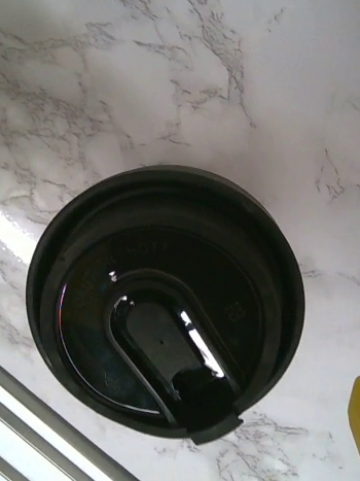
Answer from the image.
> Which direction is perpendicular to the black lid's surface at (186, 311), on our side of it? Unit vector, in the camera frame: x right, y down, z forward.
[-0.02, 0.15, -0.99]
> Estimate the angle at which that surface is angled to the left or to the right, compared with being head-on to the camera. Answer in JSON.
{"direction": "none", "degrees": 0}
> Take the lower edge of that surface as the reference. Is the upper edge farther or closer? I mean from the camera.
Closer.
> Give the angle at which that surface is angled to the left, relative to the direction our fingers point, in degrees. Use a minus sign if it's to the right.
2
